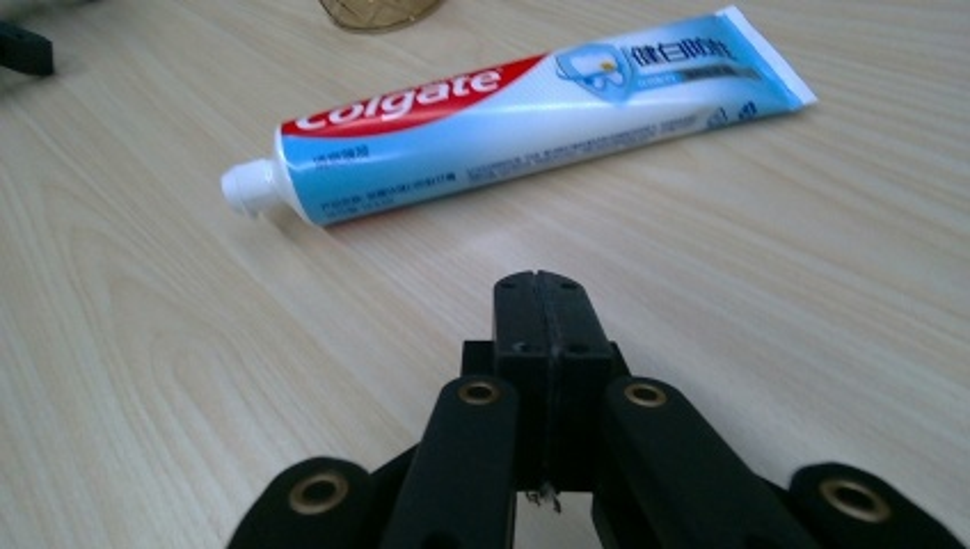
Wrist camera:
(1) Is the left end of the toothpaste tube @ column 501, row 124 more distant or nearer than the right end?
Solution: Nearer
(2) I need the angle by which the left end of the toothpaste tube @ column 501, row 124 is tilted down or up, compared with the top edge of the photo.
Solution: 15° down
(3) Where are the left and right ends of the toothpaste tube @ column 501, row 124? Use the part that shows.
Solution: column 226, row 200 and column 812, row 41
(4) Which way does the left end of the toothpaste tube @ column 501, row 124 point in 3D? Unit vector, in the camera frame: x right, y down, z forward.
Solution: [-0.95, 0.29, -0.09]
